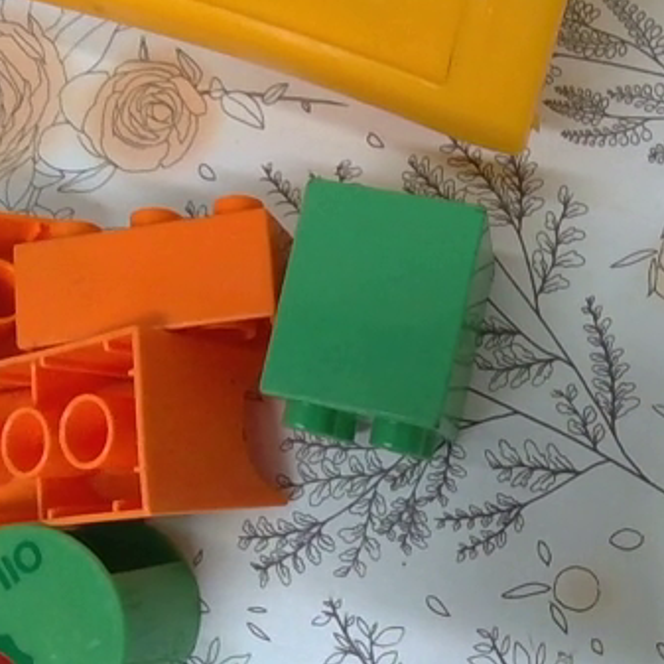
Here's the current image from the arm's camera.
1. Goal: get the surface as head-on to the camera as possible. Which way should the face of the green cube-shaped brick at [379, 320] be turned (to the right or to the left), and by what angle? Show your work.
Normal (right, down, forward): x=-0.24, y=-0.21, z=-0.95
Result: Turn it right by 11 deg.
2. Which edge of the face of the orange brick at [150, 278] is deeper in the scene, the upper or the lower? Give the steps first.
Normal (right, down, forward): x=-0.24, y=-0.20, z=-0.95
Result: Upper.
